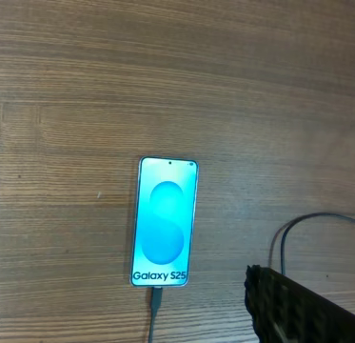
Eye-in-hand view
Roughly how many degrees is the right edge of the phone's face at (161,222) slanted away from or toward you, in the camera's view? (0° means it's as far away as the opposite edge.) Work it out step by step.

Normal (right, down, forward): (0.40, 0.05, -0.91)
Result: away by 21°

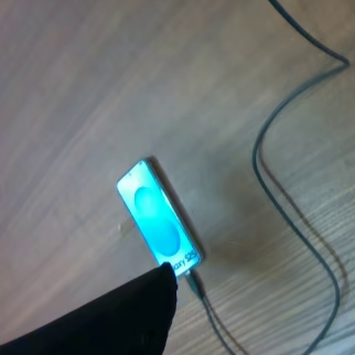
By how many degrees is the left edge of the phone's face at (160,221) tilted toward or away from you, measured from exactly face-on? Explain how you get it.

Normal (right, down, forward): (-0.73, 0.17, -0.66)
Result: away by 51°

